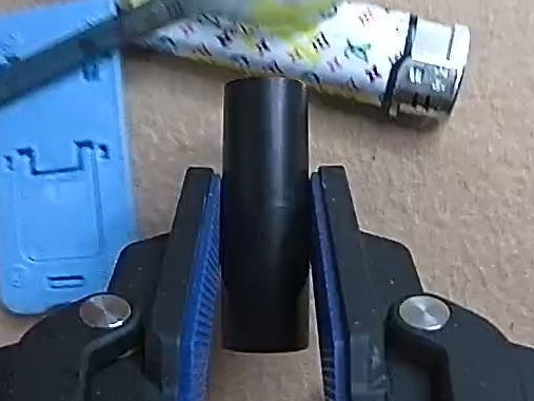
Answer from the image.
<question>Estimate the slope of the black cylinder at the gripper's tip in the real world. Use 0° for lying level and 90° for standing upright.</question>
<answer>8 degrees</answer>
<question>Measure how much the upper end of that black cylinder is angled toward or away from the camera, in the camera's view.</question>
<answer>toward the camera by 1 degree</answer>
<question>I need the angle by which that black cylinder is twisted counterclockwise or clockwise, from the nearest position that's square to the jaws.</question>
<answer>counterclockwise by 1 degree</answer>
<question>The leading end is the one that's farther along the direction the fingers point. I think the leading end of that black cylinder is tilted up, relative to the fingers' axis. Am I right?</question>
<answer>yes</answer>
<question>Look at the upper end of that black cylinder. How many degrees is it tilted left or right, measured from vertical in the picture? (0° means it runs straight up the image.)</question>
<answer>left by 1 degree</answer>
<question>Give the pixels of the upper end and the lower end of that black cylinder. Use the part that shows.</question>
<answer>column 261, row 77 and column 264, row 352</answer>
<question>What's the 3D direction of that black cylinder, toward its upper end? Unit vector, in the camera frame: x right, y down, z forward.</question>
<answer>x=-0.01, y=-1.00, z=0.00</answer>
